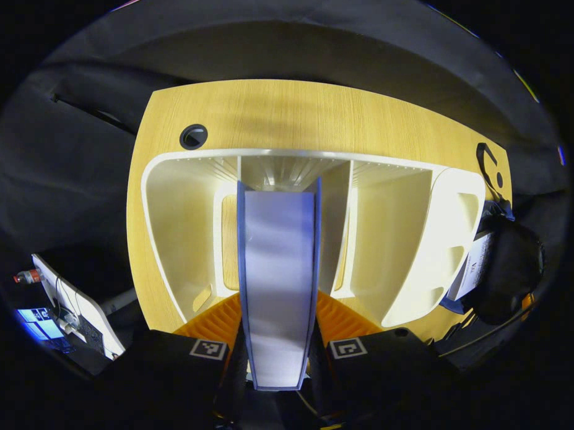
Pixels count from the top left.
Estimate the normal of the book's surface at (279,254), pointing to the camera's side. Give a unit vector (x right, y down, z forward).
(0.05, 0.01, -1.00)

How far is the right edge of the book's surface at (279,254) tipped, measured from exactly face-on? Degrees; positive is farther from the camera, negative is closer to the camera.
1

